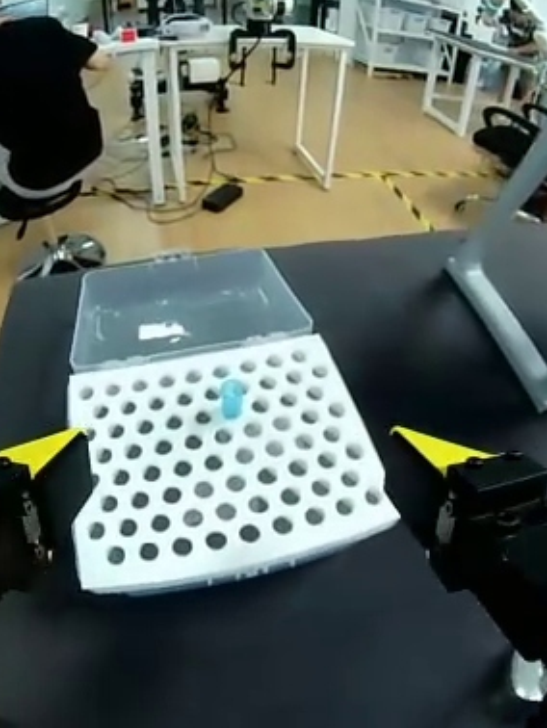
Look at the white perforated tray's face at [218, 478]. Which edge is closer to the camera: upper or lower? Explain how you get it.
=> Normal (right, down, forward): (0.12, -0.58, -0.80)
Result: Lower
